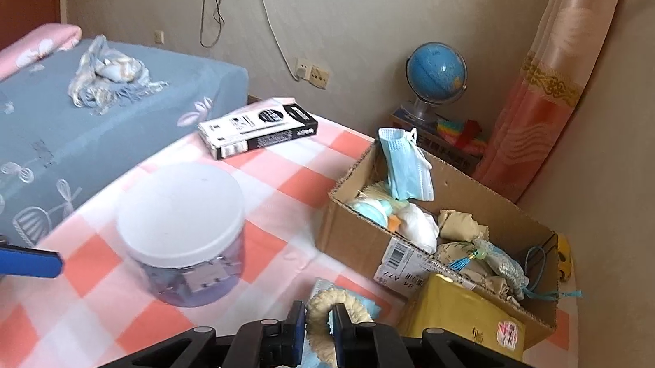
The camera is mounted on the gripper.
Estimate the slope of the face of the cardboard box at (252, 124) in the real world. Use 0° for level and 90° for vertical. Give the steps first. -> Normal (right, down, forward): x=0.20, y=-0.74, z=-0.65
Up: x=0.18, y=-0.77, z=-0.61
Result: 3 degrees
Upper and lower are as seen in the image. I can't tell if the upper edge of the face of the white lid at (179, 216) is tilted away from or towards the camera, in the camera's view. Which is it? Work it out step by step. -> Normal (right, down, forward): x=0.18, y=-0.75, z=-0.64
Result: away
